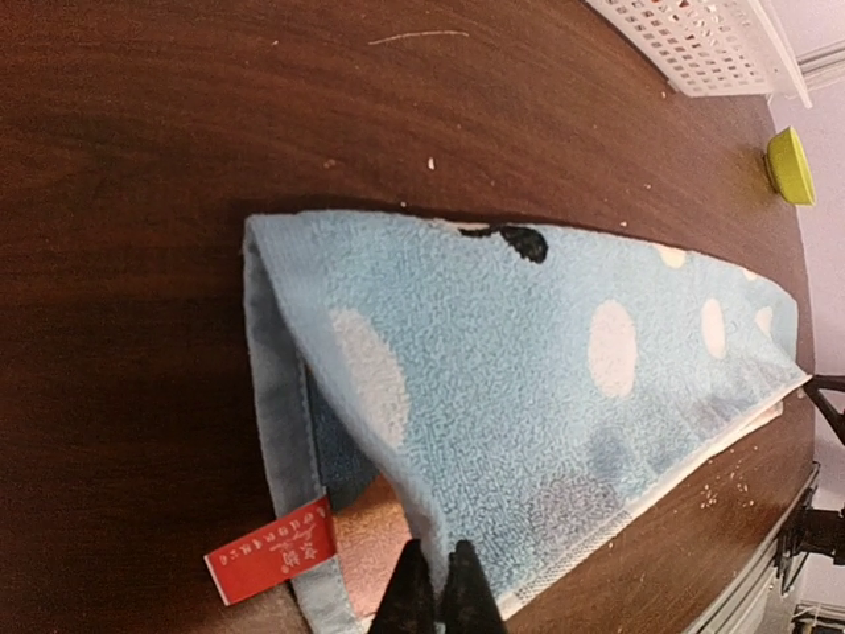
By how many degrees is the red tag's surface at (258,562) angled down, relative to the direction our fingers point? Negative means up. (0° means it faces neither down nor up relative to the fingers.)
-24
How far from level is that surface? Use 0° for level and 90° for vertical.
10 deg.
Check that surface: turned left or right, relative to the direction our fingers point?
Right.
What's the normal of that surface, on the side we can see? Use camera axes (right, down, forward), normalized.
(0.38, -0.02, -0.92)
